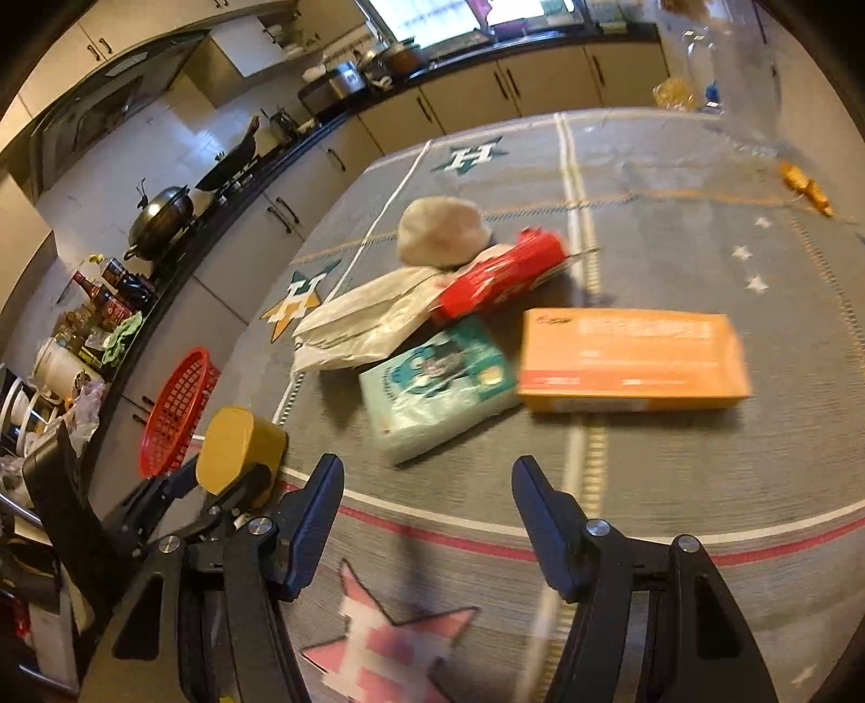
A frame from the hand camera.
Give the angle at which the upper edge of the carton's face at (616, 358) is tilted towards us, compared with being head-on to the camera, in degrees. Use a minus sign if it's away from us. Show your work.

Normal (right, down, forward): [-0.41, -0.54, -0.73]
Result: -32

